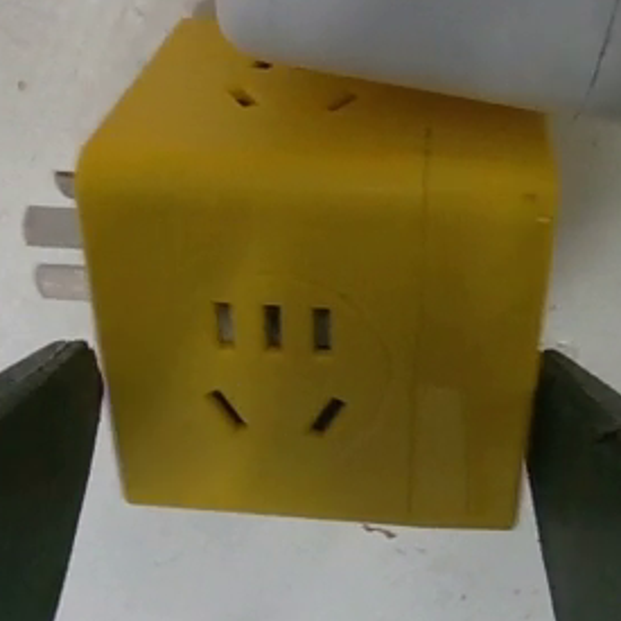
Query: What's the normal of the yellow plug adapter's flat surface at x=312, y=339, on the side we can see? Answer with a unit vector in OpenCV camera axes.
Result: [-0.10, 0.56, -0.82]
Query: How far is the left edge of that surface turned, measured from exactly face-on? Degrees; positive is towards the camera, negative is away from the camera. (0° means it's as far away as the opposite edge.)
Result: -7
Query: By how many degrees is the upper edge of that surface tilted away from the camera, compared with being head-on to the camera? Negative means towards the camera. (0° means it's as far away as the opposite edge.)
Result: -36
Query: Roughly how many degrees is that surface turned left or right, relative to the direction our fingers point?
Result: Left by 4°.
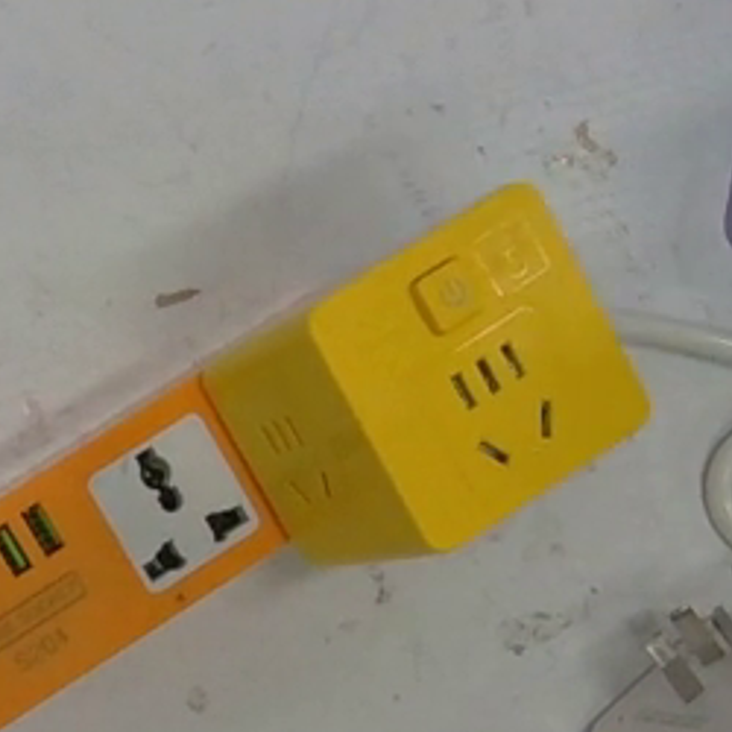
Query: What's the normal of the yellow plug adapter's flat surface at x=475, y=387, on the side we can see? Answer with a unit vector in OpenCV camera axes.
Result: [0.45, -0.17, -0.88]
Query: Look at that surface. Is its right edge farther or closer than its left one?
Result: Farther.
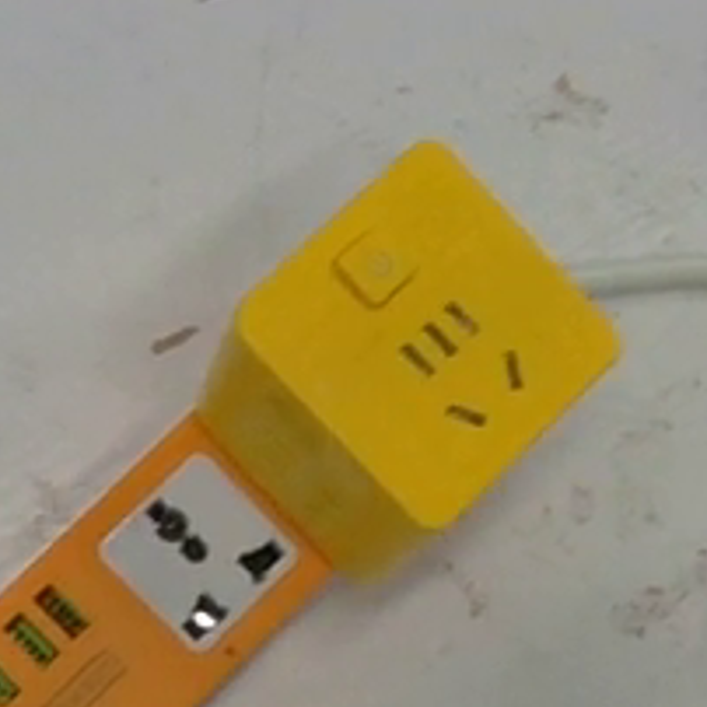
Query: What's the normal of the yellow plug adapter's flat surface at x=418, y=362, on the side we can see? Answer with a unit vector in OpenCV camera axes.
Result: [0.22, -0.31, -0.93]
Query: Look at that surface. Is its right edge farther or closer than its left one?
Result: Farther.
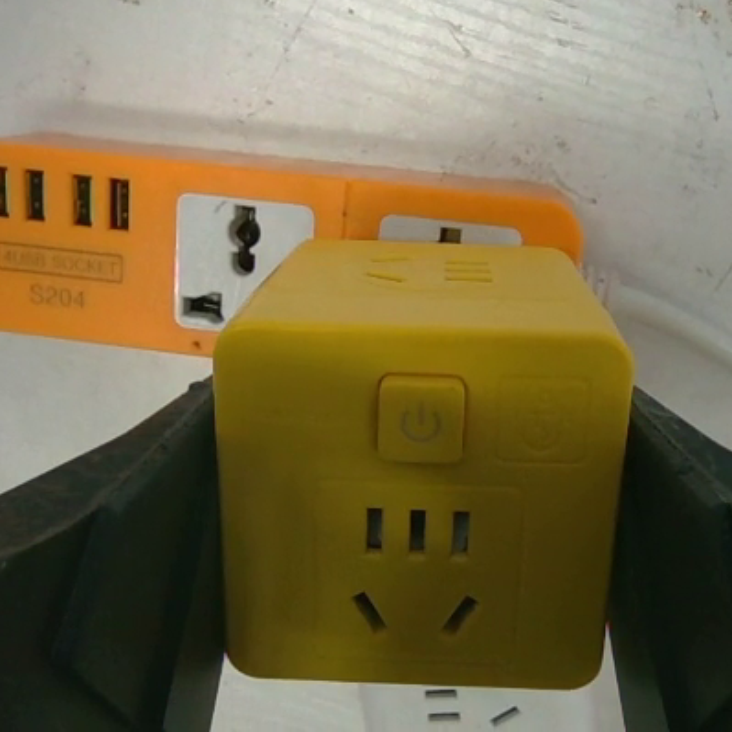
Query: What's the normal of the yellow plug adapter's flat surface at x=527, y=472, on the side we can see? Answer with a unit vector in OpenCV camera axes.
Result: [-0.09, 0.25, -0.96]
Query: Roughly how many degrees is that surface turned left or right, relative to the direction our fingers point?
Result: Left by 1°.
